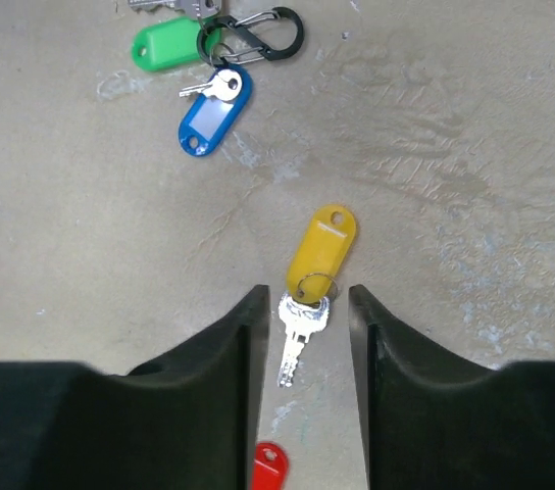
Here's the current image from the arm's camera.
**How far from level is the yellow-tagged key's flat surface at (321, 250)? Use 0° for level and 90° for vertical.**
8°

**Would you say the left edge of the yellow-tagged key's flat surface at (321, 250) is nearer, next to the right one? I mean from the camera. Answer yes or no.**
No

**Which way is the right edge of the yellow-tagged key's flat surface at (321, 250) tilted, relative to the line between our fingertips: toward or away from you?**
Toward me

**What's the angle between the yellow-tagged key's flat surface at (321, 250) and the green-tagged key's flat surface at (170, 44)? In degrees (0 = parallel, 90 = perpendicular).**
6°

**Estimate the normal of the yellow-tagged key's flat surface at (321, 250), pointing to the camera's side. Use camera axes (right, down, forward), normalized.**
(-0.35, -0.06, -0.94)

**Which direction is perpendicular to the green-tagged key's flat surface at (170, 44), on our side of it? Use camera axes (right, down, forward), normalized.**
(-0.32, 0.04, -0.95)

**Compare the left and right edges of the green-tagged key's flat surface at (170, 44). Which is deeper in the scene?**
The left edge

